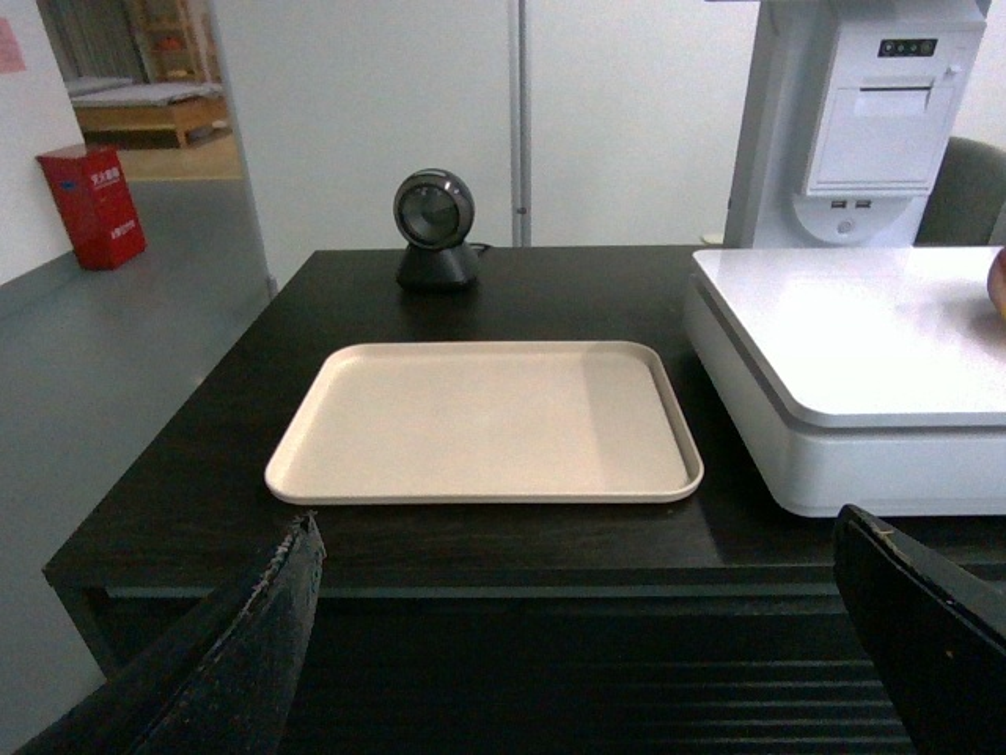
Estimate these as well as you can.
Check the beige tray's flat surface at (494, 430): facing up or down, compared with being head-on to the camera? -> Up.
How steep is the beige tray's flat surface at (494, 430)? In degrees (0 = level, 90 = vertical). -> 0°.
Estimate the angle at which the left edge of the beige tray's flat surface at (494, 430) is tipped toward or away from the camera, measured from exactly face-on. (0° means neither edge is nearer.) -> 5° away.
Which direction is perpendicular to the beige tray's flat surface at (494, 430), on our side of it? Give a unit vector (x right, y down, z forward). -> [-0.04, -0.87, -0.50]
